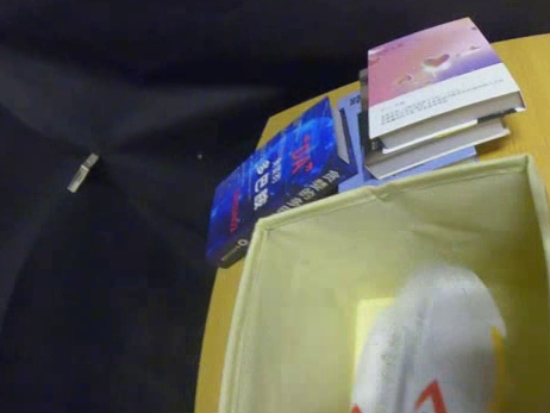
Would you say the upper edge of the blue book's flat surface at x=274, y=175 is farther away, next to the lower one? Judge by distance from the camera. yes
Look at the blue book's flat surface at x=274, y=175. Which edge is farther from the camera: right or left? the left edge
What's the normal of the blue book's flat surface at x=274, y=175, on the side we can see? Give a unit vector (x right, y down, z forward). (-0.77, -0.42, -0.48)
